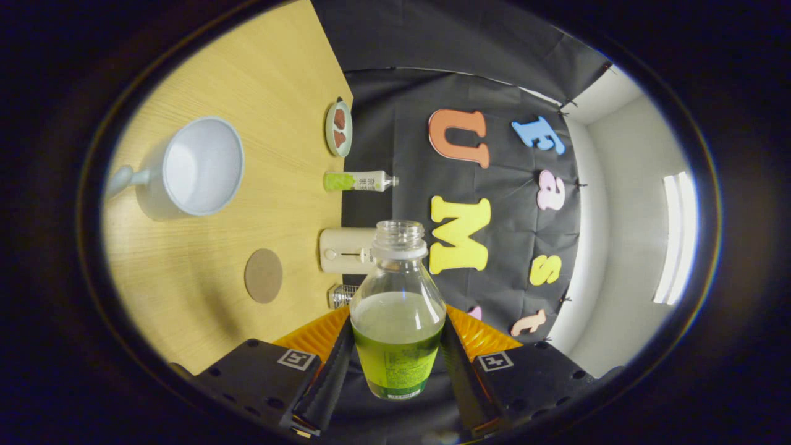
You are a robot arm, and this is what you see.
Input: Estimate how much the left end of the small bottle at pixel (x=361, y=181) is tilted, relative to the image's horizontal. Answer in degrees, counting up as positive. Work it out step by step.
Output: Ends: left (x=324, y=181); right (x=398, y=181)
Result: 0
